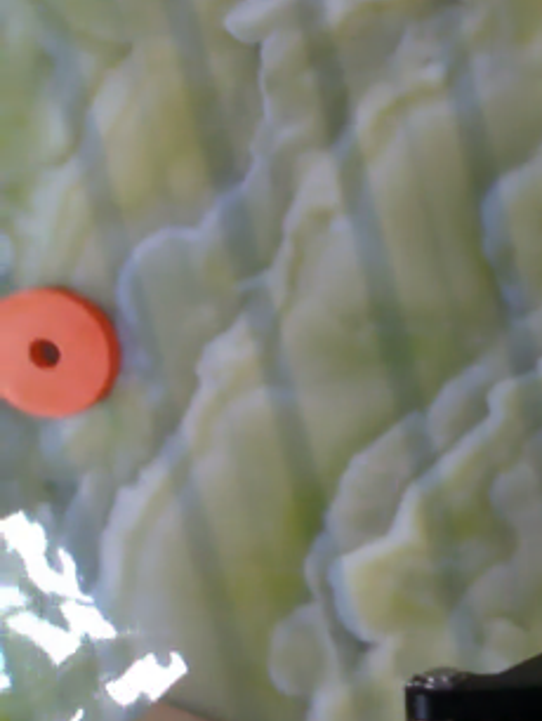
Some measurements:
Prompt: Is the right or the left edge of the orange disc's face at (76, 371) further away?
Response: left

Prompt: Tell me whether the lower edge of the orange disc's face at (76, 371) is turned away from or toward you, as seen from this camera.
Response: away

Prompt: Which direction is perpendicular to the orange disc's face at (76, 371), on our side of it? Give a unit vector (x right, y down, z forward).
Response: x=-0.39, y=0.20, z=-0.90

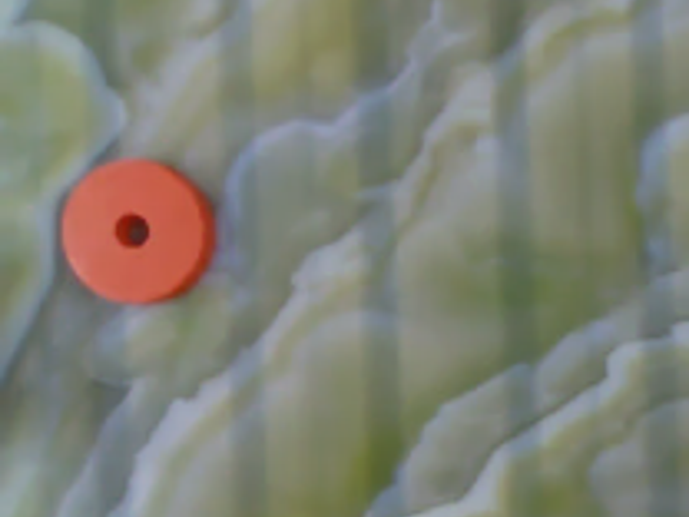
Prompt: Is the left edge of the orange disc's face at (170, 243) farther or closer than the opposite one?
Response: farther

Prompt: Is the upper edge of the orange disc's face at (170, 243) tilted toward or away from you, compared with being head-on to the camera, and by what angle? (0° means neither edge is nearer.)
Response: away by 6 degrees

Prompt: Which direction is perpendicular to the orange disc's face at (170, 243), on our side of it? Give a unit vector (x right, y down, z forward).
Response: x=-0.38, y=-0.09, z=-0.92

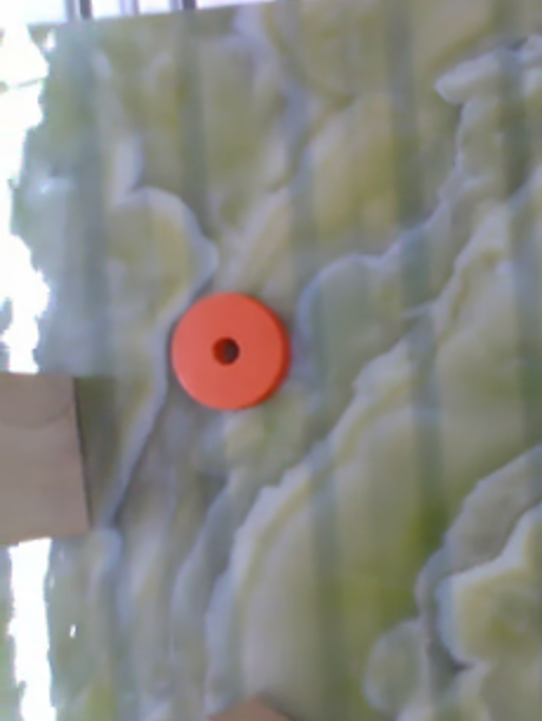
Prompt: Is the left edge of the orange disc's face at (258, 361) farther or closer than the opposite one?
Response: farther

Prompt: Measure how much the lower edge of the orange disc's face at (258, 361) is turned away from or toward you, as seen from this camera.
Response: toward by 5 degrees

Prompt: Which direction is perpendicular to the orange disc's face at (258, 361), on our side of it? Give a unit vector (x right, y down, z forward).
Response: x=-0.46, y=-0.08, z=-0.88

